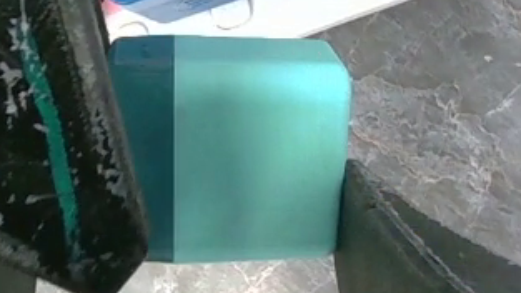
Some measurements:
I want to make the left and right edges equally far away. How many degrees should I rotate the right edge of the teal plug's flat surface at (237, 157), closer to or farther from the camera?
turn it closer to the camera by 7 degrees
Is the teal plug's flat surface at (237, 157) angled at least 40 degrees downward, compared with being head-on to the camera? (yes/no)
no
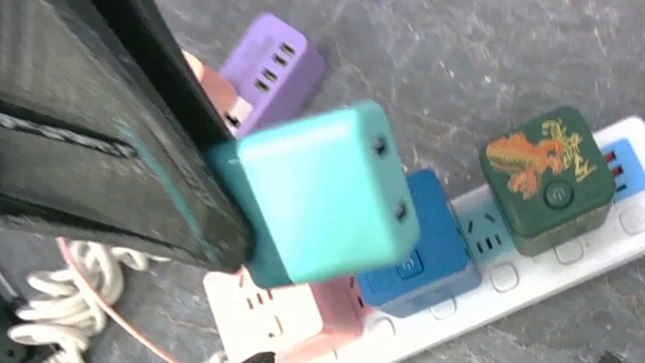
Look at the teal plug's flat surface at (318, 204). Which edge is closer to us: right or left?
the right edge
